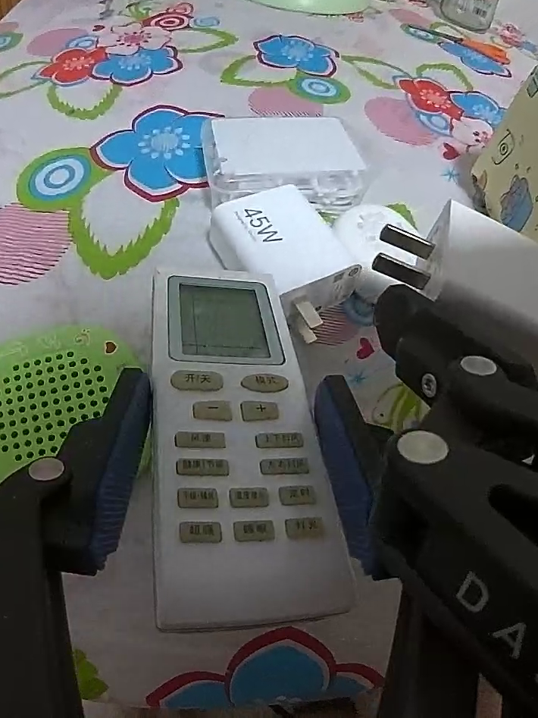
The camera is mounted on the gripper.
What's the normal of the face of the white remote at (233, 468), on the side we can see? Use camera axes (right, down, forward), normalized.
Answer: [0.16, -0.54, -0.83]
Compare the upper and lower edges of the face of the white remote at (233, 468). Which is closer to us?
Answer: the lower edge
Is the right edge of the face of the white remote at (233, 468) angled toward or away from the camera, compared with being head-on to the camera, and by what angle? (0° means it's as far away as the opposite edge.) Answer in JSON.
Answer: {"direction": "away", "degrees": 6}
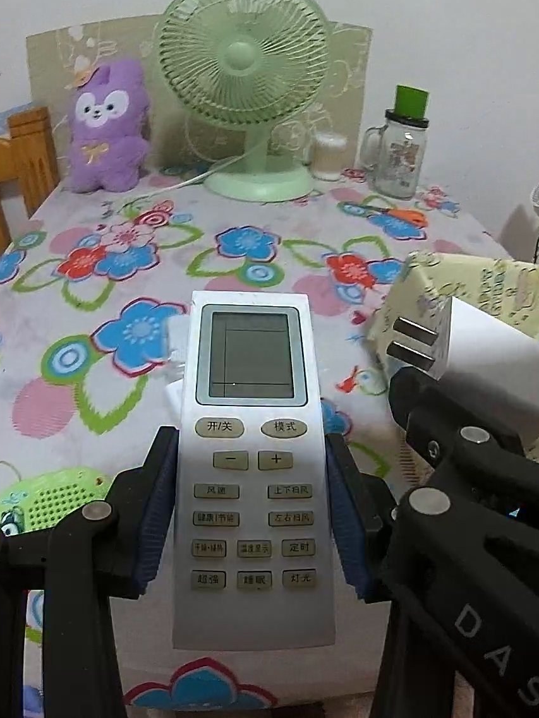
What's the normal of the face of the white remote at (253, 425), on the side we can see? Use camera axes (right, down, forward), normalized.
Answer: [0.10, -0.53, -0.84]
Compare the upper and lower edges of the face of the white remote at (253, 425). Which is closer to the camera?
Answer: the lower edge
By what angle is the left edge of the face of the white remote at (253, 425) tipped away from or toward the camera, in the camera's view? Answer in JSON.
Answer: {"direction": "toward", "degrees": 4}
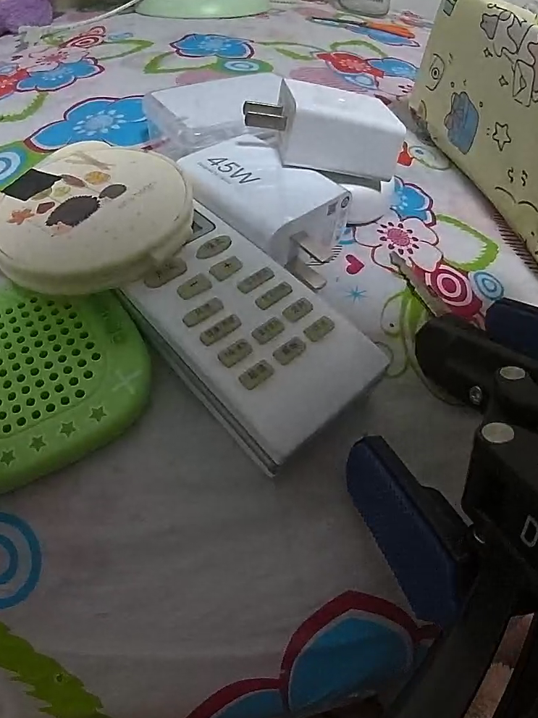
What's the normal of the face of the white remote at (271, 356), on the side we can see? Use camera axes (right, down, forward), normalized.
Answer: [0.12, -0.55, -0.83]
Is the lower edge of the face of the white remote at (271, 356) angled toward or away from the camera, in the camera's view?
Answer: toward
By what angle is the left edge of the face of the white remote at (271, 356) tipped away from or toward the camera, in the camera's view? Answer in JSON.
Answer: {"direction": "toward", "degrees": 8}
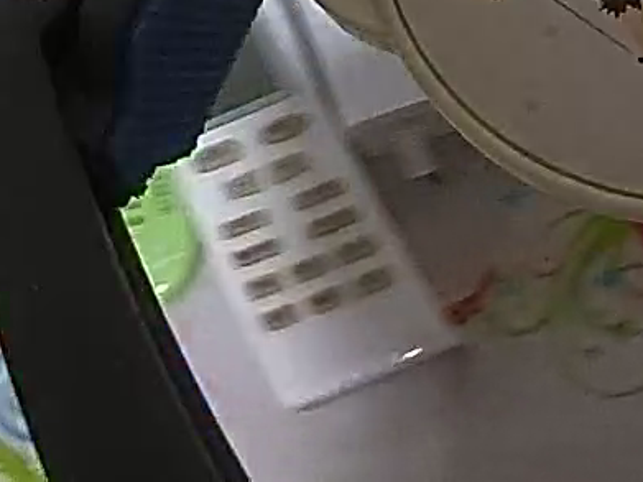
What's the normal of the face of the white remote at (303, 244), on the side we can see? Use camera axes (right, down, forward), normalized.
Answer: [-0.30, -0.18, -0.94]
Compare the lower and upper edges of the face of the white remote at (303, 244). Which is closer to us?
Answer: the lower edge
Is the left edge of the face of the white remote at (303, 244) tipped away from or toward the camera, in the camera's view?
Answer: away
